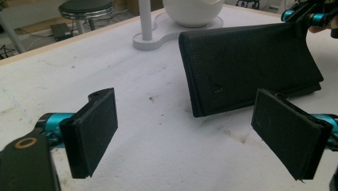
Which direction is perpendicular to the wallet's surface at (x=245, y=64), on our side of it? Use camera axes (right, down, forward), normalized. (0.25, -0.14, -0.96)
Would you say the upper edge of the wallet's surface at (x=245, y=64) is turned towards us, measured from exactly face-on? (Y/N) N
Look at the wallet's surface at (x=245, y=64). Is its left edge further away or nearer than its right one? nearer
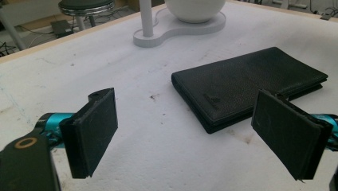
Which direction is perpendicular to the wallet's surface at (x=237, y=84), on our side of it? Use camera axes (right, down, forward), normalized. (0.01, -0.73, -0.68)
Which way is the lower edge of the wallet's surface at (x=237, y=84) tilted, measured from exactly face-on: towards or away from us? towards
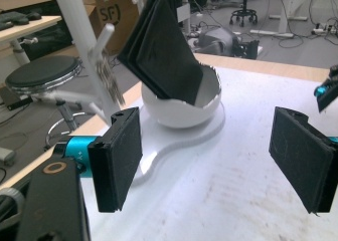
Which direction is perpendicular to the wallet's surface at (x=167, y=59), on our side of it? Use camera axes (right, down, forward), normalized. (0.85, 0.13, -0.50)
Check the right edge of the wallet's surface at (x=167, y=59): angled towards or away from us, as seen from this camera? away
